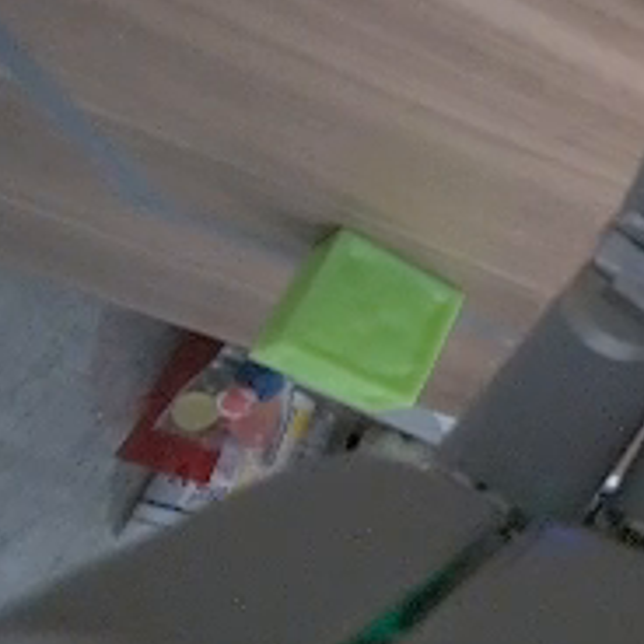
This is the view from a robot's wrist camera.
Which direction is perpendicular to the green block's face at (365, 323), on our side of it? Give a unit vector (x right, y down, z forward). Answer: (0.21, -0.12, -0.97)
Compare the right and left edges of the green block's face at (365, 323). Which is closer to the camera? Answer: left
